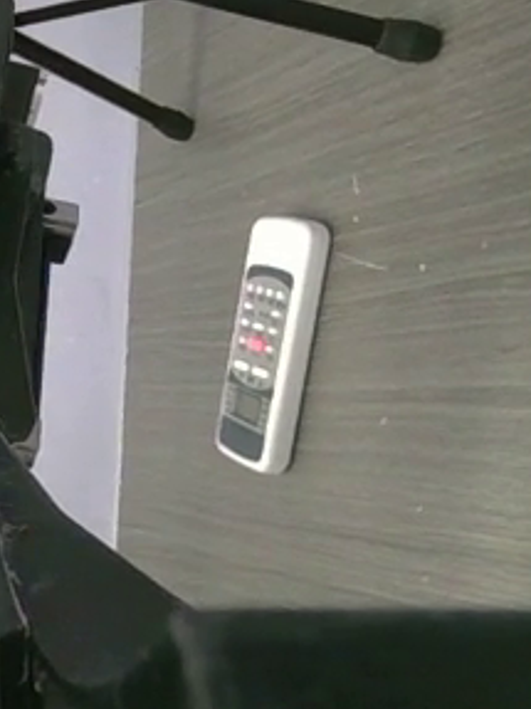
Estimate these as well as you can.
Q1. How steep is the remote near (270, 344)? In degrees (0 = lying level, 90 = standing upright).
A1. 0 degrees

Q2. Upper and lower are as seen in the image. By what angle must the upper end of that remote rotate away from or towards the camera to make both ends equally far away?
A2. turn it away from the camera by 5 degrees

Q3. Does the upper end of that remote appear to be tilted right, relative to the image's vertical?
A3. yes

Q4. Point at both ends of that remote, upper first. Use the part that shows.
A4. (291, 218) and (250, 470)

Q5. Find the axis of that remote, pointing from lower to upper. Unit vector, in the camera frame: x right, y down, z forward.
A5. x=0.16, y=-0.98, z=-0.09

